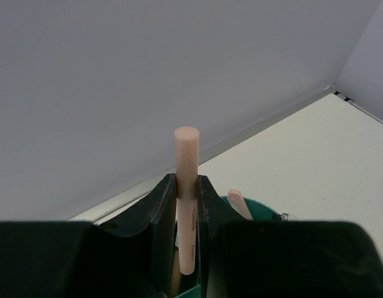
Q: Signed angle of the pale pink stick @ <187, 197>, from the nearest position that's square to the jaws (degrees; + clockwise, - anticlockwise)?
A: 1
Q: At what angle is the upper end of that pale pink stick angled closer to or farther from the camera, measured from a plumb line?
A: farther by 23 deg
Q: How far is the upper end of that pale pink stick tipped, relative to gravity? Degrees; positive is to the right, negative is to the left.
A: -4
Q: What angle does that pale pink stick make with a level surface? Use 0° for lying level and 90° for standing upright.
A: 67 deg
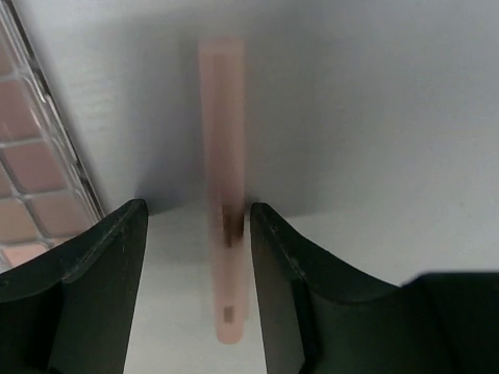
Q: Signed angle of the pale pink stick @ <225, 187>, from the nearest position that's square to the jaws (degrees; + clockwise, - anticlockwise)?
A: -2
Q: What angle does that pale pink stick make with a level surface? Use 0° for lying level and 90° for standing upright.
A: 2 deg
